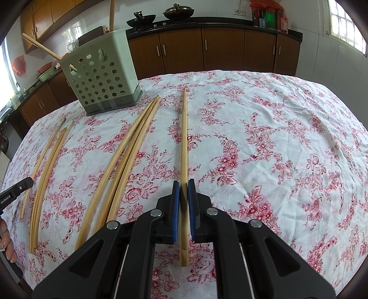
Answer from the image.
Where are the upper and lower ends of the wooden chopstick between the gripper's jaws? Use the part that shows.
[184, 87] and [183, 266]
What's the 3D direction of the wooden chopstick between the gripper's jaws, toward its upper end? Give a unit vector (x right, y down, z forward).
x=0.01, y=-0.77, z=0.63
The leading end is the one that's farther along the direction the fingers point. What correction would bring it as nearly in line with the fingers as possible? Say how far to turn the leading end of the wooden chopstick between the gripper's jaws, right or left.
Turn it 1° left
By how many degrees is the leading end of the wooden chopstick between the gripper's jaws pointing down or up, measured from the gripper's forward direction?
36° up
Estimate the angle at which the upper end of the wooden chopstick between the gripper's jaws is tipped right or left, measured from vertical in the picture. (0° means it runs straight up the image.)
0°
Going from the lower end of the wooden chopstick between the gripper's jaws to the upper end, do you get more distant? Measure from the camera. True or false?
True
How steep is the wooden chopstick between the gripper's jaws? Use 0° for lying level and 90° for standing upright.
1°
